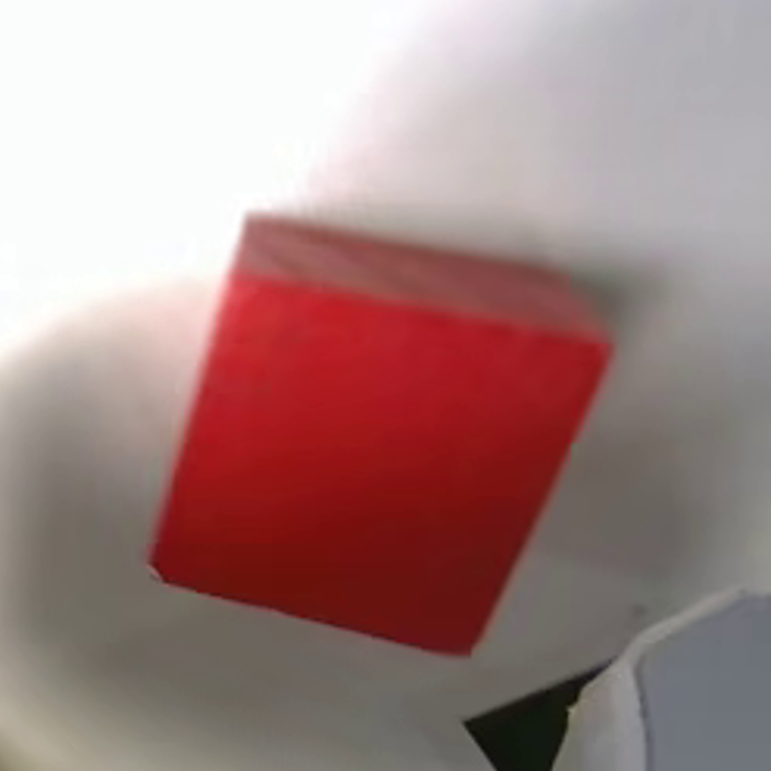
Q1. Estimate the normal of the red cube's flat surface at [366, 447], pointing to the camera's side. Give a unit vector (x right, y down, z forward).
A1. (0.08, 0.27, -0.96)

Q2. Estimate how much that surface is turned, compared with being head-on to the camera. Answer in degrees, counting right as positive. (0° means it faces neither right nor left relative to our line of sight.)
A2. 4

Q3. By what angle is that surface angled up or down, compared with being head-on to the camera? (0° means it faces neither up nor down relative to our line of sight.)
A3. 19° down

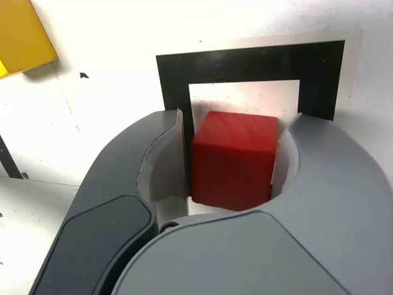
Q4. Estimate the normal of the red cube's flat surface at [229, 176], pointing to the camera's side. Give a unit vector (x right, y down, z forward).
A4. (-0.28, 0.34, -0.90)

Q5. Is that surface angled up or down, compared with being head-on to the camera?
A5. down

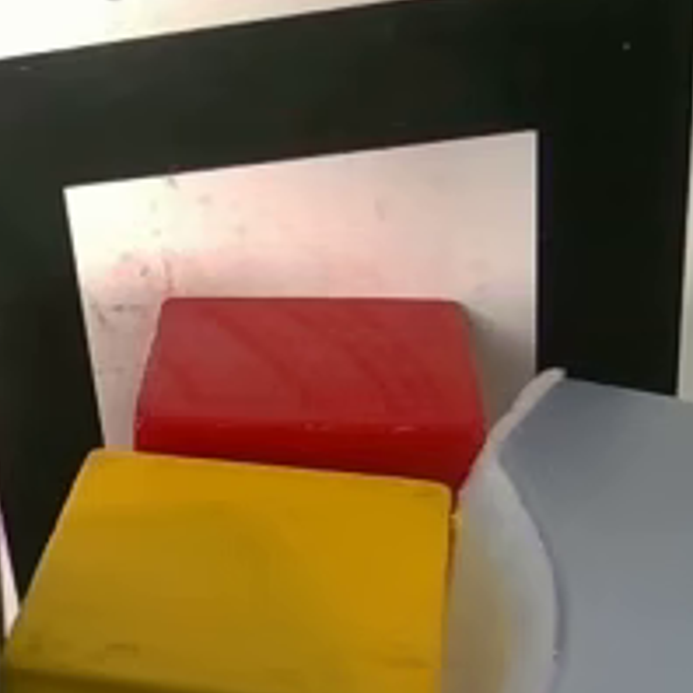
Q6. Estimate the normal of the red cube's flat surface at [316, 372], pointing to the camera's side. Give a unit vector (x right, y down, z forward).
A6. (0.04, -0.91, -0.41)

